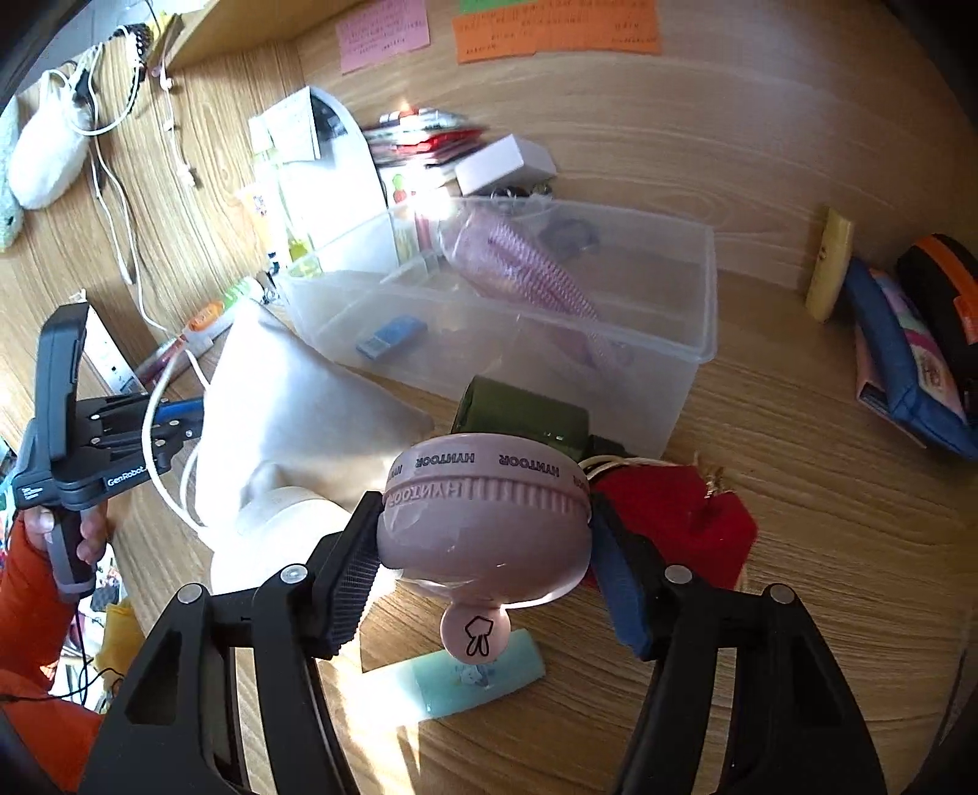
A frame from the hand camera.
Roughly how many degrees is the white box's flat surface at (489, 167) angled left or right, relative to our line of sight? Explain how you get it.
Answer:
Normal (right, down, forward): [-0.52, 0.45, -0.72]
Result: 31° left
